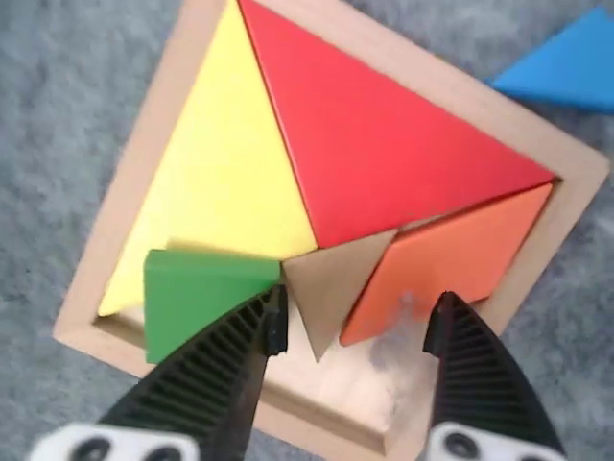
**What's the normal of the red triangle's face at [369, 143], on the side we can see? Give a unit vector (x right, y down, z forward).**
[-0.01, 0.22, -0.97]

